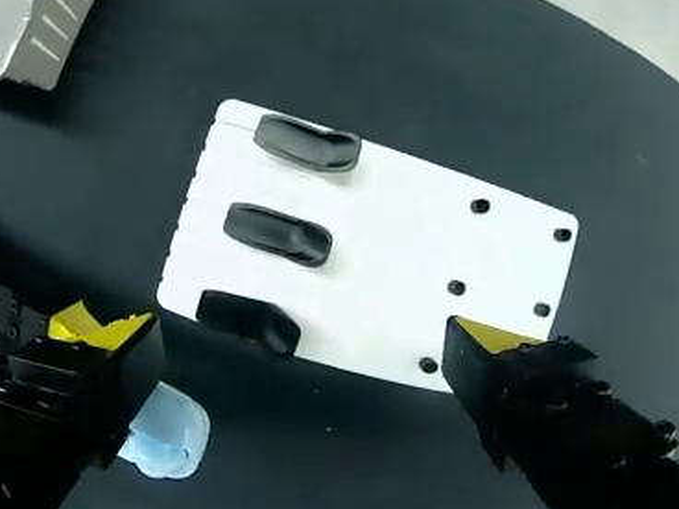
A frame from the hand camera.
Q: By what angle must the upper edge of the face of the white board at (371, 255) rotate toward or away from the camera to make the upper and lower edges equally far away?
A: Turn it away from the camera by 4 degrees
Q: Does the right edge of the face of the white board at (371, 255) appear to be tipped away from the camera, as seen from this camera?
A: Yes
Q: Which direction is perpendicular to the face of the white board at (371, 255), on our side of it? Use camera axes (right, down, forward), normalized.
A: (0.07, 0.07, -0.99)
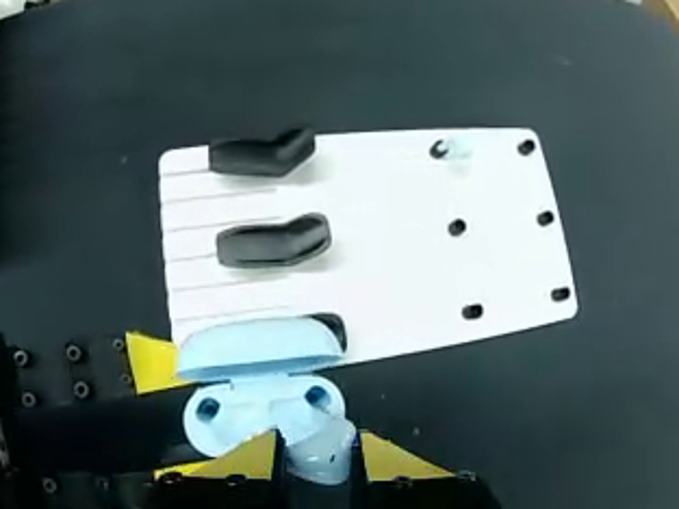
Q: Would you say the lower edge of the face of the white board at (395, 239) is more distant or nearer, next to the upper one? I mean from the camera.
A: Nearer
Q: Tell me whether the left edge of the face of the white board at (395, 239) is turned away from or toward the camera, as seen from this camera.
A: Toward the camera
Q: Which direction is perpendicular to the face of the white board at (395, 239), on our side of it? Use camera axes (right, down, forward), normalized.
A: (0.17, -0.20, -0.97)
